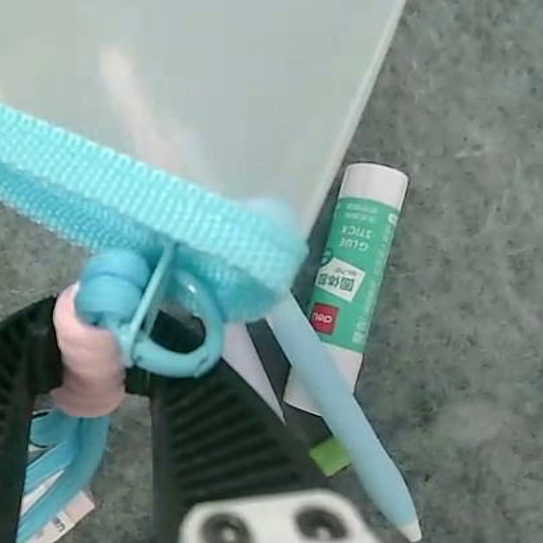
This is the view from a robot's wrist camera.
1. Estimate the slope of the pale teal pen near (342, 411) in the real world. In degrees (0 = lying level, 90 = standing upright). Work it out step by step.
Ends: lower (419, 539); upper (275, 303)
Axis, upper to lower (right, down, forward): x=0.50, y=0.85, z=0.13
Up: x=0.38, y=-0.01, z=-0.93
Result: 4°.
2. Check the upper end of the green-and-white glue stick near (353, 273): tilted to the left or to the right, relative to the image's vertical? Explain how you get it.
Ends: upper (376, 164); lower (329, 382)
Result: Right.
